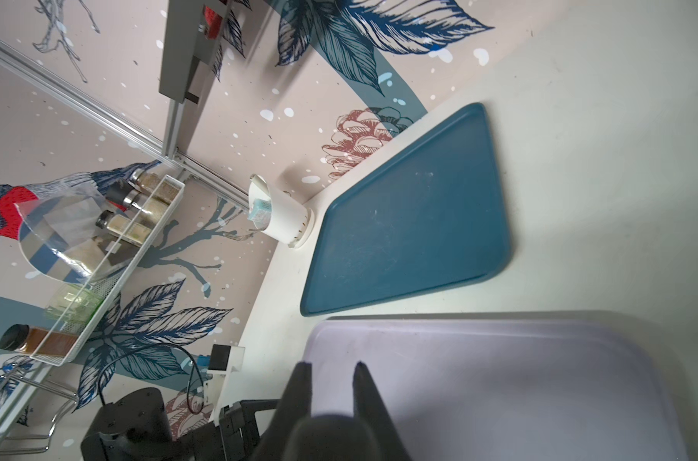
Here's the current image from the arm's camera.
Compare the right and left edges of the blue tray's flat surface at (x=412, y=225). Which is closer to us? Right
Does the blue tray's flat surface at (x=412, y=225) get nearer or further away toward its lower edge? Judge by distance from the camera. Nearer
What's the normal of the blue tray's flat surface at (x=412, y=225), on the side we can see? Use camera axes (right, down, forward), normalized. x=-0.74, y=-0.48, z=-0.47
